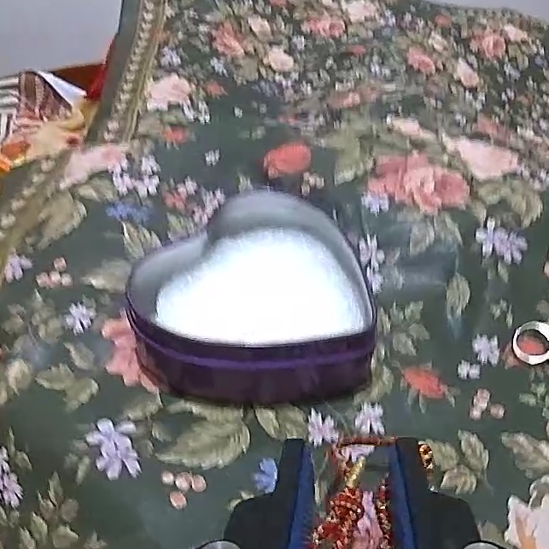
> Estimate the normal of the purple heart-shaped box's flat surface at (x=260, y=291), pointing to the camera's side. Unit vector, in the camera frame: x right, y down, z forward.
[-0.06, -0.77, -0.64]
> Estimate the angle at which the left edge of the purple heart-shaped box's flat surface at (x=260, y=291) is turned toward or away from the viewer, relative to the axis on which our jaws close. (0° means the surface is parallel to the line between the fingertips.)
1° toward.
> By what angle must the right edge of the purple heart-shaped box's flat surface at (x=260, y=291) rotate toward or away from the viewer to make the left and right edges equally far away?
Turn it 7° away from the viewer.
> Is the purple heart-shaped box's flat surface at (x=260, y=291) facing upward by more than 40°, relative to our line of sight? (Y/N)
Y
